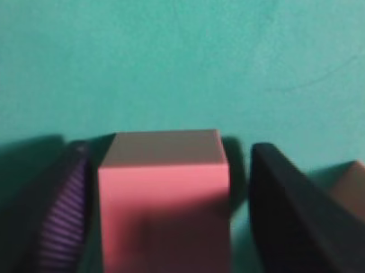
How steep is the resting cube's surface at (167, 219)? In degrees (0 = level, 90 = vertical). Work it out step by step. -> Normal (right, down, forward): (0.01, 0.25, -0.97)
Up: (-0.01, 0.31, -0.95)
Result: 4°.
